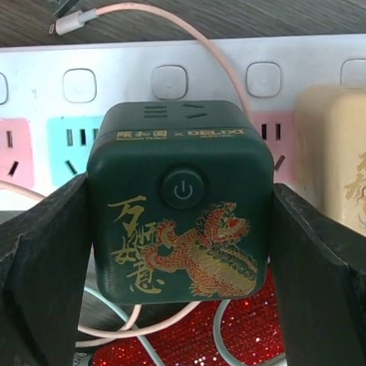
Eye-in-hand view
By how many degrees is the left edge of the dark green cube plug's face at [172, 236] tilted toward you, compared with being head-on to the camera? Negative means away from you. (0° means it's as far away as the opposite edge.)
0

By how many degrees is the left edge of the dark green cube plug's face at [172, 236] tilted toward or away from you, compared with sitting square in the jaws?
2 degrees toward me

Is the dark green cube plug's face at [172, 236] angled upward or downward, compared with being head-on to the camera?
downward

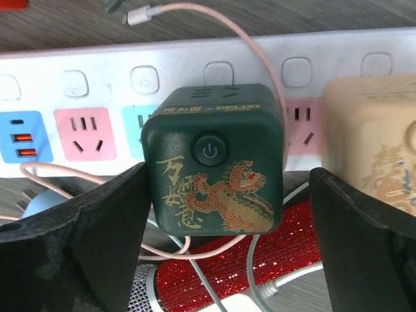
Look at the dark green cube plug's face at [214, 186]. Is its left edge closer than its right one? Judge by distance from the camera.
no

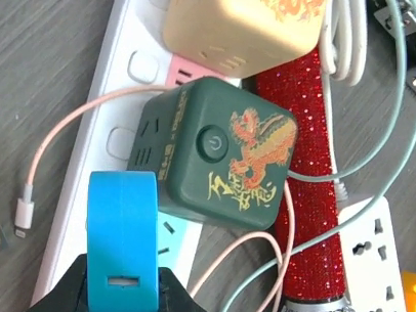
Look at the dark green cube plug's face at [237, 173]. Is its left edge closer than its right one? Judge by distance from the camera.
yes

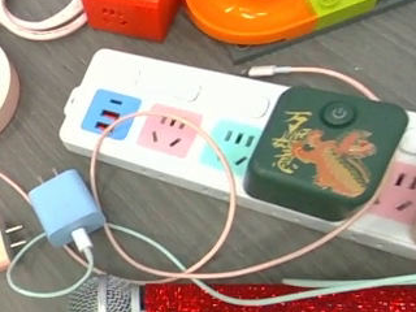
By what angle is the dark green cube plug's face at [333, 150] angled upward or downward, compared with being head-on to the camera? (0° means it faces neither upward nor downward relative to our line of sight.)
17 degrees upward

